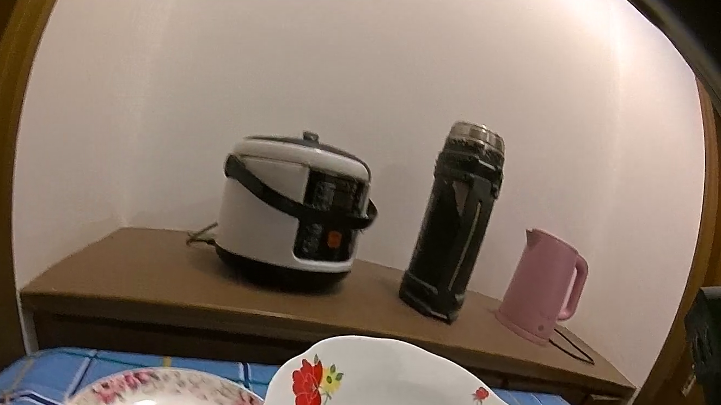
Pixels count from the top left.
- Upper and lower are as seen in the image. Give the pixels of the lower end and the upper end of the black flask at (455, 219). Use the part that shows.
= (427, 315) and (476, 123)
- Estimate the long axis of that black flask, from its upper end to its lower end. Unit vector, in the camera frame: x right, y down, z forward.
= x=-0.22, y=0.97, z=-0.01
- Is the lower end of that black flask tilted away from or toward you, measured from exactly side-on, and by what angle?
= 2° toward
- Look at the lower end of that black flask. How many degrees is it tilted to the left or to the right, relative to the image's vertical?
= 14° left
